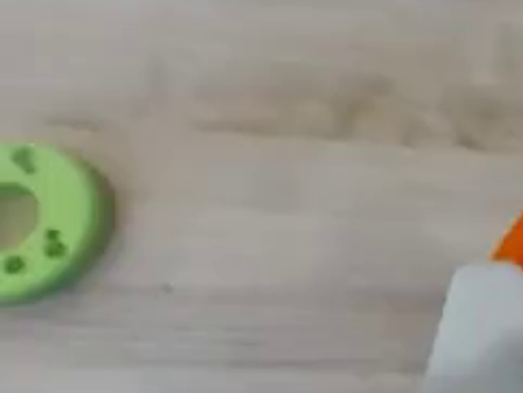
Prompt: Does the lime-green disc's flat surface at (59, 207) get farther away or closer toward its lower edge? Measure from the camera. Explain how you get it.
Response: Normal (right, down, forward): (-0.29, -0.26, -0.92)
Result: closer

